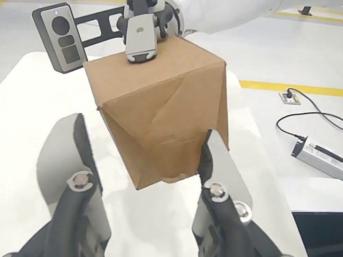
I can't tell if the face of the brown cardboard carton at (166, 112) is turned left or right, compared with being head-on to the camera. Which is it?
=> Right.
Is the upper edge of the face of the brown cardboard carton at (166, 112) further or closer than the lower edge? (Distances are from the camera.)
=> Closer.
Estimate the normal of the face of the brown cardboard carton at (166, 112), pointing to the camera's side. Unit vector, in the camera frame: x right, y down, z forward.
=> x=0.36, y=0.31, z=-0.88
